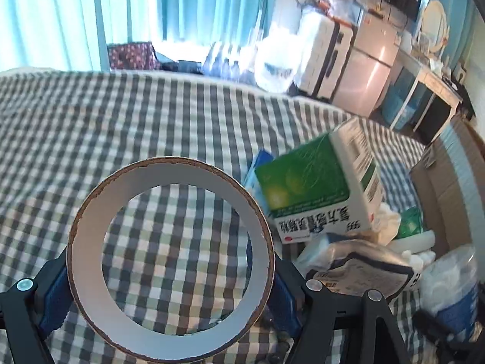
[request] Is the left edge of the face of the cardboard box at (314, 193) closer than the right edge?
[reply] nope
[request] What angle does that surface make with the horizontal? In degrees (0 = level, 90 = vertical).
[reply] 76°
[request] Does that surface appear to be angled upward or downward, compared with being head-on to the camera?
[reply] down
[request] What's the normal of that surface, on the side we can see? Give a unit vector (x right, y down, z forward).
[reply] x=-0.65, y=0.29, z=-0.70
